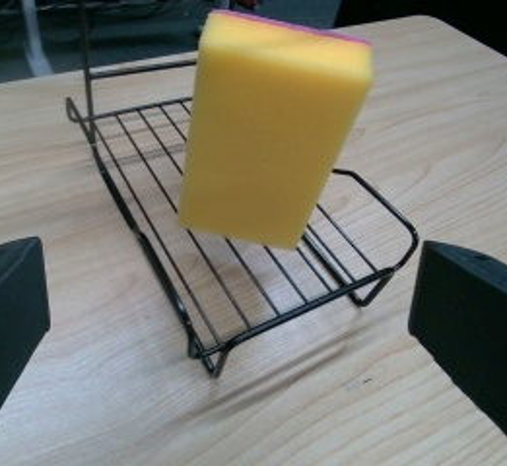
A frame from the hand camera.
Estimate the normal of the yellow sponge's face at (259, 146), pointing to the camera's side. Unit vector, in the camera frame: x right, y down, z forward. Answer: [-0.07, 0.73, -0.68]
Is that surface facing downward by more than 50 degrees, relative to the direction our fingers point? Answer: no
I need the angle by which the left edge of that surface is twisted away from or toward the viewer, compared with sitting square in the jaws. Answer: away from the viewer by 10 degrees
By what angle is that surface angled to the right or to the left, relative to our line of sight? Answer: to the left by 3 degrees
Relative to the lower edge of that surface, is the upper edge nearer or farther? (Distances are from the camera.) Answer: nearer
